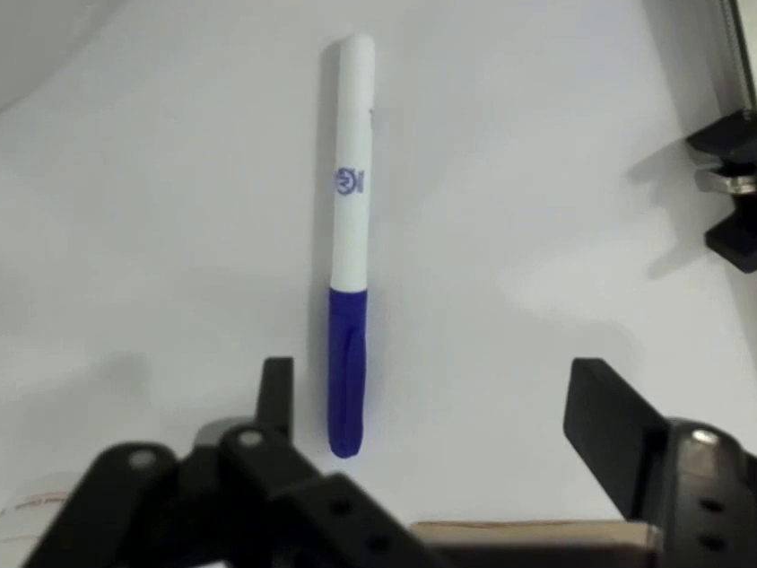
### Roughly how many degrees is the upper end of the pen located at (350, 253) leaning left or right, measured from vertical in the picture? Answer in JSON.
{"direction": "right", "degrees": 2}

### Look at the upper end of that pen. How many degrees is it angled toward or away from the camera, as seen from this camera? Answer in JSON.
{"direction": "toward", "degrees": 13}

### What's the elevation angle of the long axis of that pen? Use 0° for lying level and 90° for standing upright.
5°.

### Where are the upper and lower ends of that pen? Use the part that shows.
(358, 35) and (341, 457)

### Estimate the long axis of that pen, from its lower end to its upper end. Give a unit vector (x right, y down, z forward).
[0.05, -0.97, -0.25]

